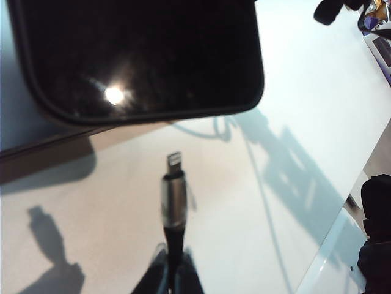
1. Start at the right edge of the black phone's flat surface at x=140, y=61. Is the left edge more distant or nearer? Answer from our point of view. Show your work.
Normal (right, down, forward): [0.51, -0.12, -0.85]
Result: nearer
